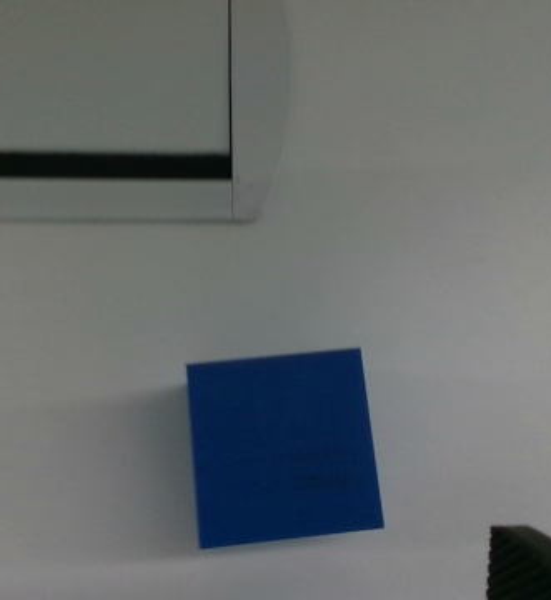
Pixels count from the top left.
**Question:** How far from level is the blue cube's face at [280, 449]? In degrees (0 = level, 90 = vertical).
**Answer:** 1 degree.

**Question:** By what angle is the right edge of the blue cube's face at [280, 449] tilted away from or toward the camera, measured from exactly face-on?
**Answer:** 1 degree away from the camera.

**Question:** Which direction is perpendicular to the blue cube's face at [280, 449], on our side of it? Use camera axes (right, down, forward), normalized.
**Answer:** x=0.01, y=-0.15, z=-0.99

